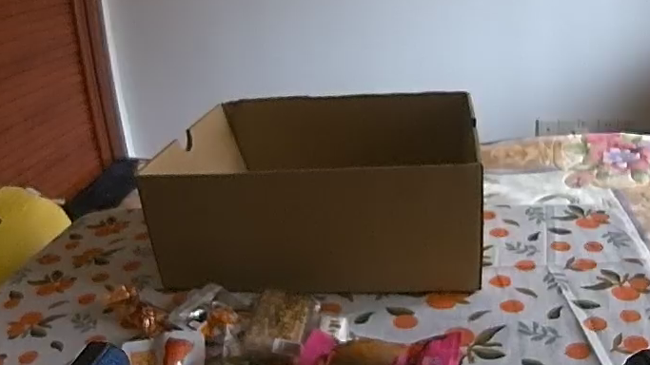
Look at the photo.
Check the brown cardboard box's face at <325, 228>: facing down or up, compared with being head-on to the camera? down
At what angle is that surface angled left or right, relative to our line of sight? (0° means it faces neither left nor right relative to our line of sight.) left by 11 degrees
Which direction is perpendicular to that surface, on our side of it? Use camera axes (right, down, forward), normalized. x=-0.16, y=0.43, z=-0.89
